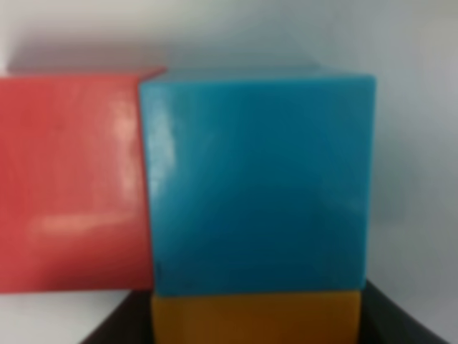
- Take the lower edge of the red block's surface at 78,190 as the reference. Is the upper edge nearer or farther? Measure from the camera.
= Nearer.
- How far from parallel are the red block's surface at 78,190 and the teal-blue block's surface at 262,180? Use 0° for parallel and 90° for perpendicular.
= 1 deg.
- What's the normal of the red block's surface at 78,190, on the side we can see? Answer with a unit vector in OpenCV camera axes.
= x=-0.01, y=0.26, z=-0.97
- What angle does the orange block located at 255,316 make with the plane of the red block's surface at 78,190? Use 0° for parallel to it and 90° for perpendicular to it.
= 1 deg.
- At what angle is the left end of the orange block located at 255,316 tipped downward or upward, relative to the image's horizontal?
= Downward by 2 deg.
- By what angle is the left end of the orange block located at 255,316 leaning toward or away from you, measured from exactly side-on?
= Toward me by 3 deg.
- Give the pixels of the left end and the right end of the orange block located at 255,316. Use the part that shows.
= 152,320 and 362,313
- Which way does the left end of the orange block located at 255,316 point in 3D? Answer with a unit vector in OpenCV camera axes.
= x=-1.00, y=0.03, z=0.00
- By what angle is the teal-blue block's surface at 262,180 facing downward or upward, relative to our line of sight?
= Downward by 17 deg.
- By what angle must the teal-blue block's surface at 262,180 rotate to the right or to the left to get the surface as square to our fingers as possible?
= 0 deg.
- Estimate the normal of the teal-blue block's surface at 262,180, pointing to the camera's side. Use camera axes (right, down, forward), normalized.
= x=0.01, y=0.27, z=-0.96
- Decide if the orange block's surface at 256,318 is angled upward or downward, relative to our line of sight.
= Downward.
